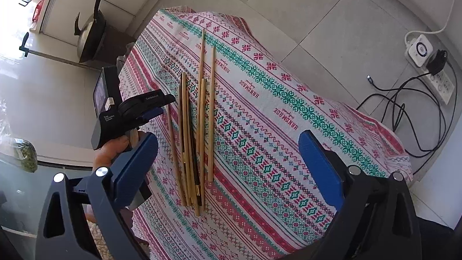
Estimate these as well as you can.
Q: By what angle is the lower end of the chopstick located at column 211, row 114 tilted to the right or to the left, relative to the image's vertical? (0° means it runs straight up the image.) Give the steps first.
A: Ends: lower column 210, row 181; upper column 214, row 46
Result: 1° left
